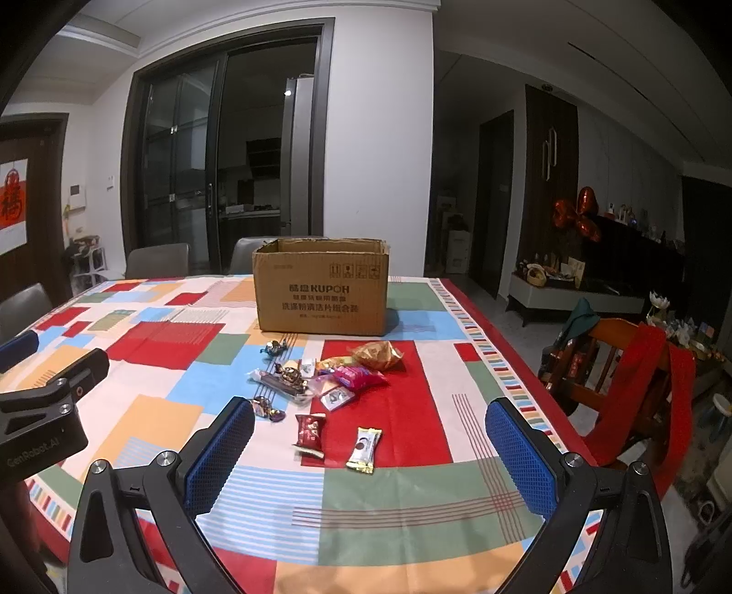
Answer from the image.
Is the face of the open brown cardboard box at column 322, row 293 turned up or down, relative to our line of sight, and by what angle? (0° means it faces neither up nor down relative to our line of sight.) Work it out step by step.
Normal (right, down, forward): x=-0.03, y=0.36, z=-0.93
Result: 21° down.
